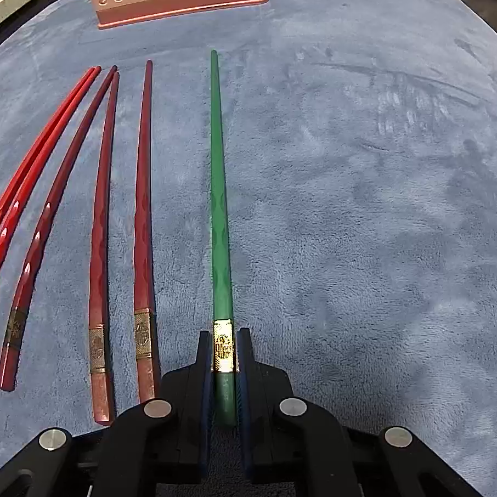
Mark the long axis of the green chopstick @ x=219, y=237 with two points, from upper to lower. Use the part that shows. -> x=214, y=50 and x=226, y=426
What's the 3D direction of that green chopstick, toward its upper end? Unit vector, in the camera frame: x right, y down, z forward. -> [-0.07, -0.86, 0.50]
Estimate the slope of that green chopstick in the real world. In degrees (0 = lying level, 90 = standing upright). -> 1°
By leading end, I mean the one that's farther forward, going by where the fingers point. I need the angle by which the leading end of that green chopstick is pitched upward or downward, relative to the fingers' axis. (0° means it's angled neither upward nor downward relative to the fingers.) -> Up by 46°
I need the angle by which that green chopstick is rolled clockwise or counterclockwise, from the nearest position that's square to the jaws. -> CCW by 3°
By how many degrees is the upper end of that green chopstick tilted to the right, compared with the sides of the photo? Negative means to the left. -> -2
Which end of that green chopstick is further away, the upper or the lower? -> Upper
